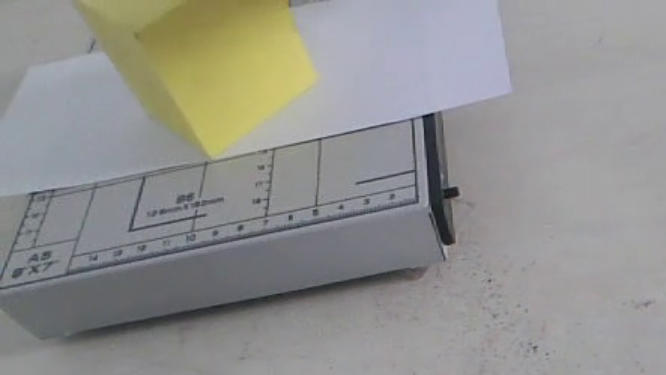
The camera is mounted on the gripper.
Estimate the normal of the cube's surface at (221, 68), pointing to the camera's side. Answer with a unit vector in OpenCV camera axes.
[0.57, 0.40, -0.72]

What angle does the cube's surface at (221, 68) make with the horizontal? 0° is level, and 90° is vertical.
88 degrees

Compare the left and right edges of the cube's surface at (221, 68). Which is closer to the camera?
the left edge

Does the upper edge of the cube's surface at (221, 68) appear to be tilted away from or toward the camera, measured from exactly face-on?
toward the camera

